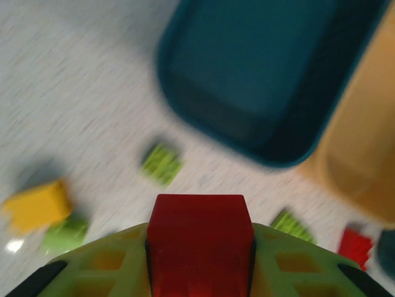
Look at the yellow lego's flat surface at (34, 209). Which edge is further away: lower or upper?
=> Lower.
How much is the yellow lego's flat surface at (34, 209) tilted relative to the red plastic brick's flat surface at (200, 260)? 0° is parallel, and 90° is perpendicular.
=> 15°.
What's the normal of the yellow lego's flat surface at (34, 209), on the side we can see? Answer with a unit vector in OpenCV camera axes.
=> (0.26, 0.11, -0.96)
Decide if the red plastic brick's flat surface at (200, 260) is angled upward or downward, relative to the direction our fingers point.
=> Up.
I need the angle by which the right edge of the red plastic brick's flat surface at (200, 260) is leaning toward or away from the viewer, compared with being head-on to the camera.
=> 1° away.
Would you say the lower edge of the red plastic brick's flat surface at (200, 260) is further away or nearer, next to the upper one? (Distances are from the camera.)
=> Further away.
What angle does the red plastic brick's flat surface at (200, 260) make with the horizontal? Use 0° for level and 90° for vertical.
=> 15°.
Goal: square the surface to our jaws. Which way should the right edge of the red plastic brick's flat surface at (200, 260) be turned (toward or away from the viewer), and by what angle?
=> Turn it 1° toward the viewer.
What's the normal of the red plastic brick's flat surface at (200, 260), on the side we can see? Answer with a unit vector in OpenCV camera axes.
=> (0.00, 0.16, -0.99)
